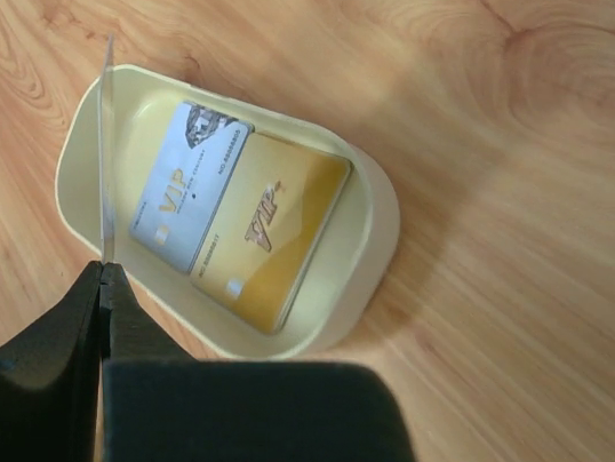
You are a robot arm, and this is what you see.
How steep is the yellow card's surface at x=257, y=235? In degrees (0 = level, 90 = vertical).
0°.
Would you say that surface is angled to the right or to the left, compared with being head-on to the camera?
Left.
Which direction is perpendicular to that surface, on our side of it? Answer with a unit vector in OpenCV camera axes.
(-0.43, -0.08, -0.90)
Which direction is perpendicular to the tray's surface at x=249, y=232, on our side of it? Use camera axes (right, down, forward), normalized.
(-0.40, -0.07, -0.91)
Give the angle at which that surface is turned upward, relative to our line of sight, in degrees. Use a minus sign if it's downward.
5
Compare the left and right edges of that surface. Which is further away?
Left.
